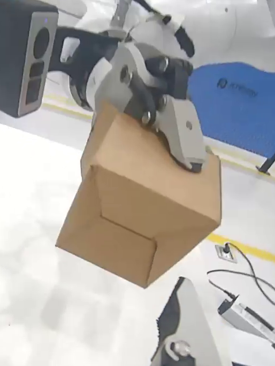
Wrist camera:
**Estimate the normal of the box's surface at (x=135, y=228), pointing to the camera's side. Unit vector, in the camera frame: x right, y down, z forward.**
(-0.18, 0.53, -0.83)

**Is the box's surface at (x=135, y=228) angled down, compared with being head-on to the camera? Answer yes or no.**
yes

